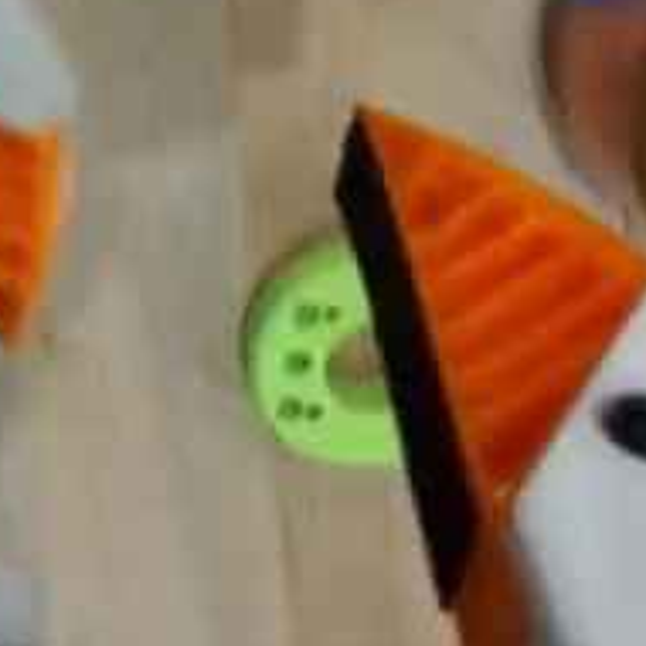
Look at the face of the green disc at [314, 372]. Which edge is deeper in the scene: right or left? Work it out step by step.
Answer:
Normal (right, down, forward): (0.27, 0.48, -0.83)
Result: The right edge.
